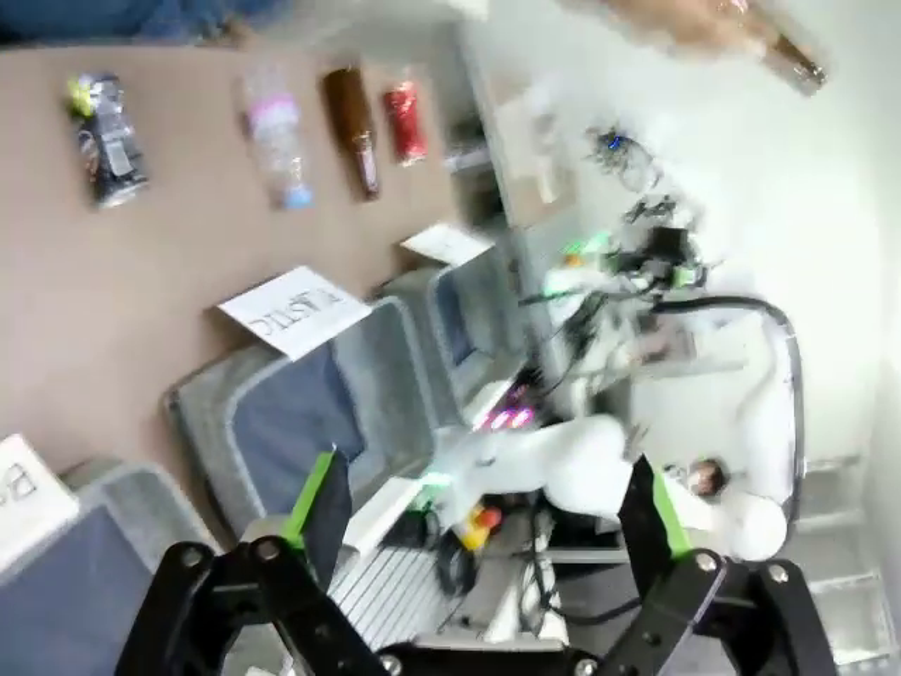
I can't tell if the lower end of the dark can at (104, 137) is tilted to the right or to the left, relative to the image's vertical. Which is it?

to the right

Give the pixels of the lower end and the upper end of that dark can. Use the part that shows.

(123, 202) and (90, 71)

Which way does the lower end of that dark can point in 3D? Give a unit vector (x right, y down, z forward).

(0.26, 0.91, 0.34)

